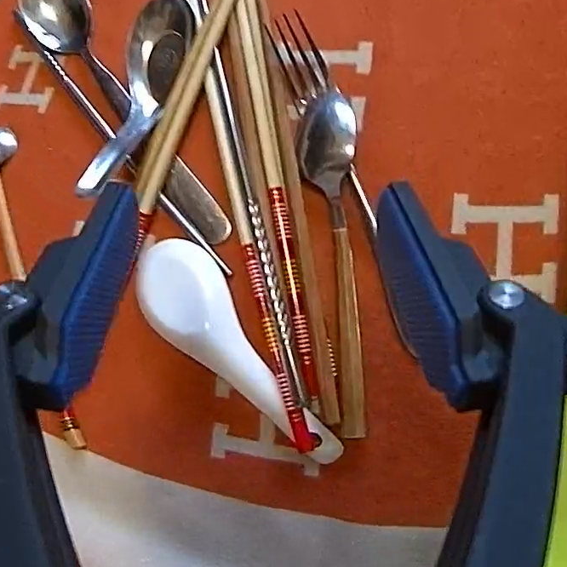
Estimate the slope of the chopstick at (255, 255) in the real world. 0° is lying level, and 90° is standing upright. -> 3°
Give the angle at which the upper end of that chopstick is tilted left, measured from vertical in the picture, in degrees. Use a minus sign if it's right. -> 13
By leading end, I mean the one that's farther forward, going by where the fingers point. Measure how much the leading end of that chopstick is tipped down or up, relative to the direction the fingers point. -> Up by 38°
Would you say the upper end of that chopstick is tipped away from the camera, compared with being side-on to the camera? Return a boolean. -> True
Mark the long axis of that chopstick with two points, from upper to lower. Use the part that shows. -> (209, 51) and (305, 454)
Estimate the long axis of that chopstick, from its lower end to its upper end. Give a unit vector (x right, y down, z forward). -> x=-0.24, y=-0.95, z=0.19
